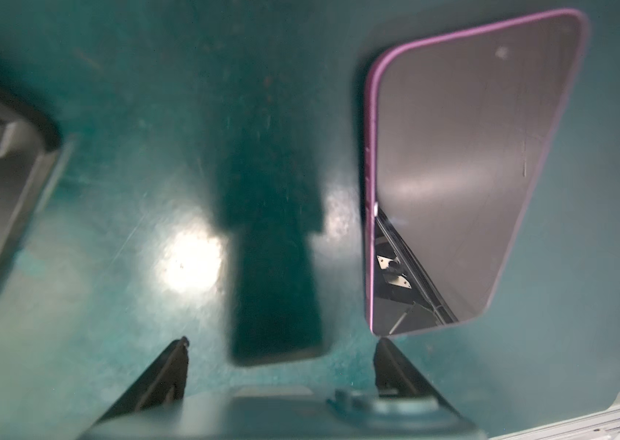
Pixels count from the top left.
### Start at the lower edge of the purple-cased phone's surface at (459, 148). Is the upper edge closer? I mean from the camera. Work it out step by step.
Normal (right, down, forward): (0.19, 0.53, -0.83)
Result: Yes

